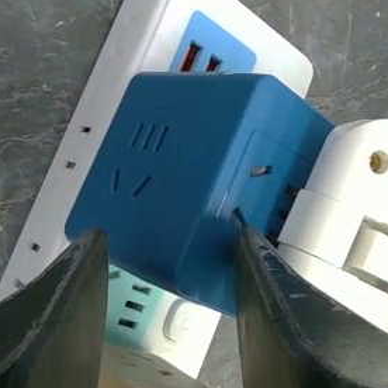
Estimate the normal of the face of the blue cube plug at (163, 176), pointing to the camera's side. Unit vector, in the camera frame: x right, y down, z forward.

[-0.64, -0.40, -0.66]

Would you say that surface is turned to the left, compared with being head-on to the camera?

yes

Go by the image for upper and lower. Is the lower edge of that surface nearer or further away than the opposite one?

nearer

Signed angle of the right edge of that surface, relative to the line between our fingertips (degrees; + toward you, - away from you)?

41

